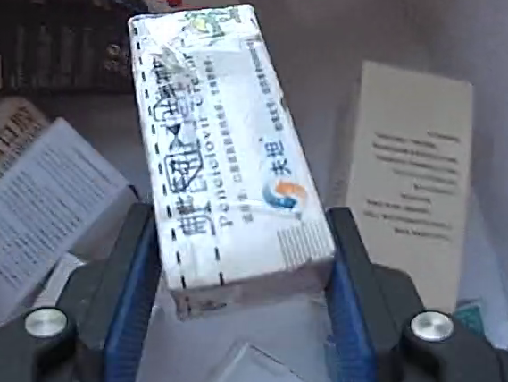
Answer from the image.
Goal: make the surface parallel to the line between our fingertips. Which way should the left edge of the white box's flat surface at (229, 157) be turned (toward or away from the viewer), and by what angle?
turn it away from the viewer by 1°
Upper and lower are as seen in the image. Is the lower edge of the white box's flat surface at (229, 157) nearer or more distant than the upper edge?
nearer
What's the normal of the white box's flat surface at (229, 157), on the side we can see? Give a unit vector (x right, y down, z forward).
x=0.04, y=-0.45, z=-0.89
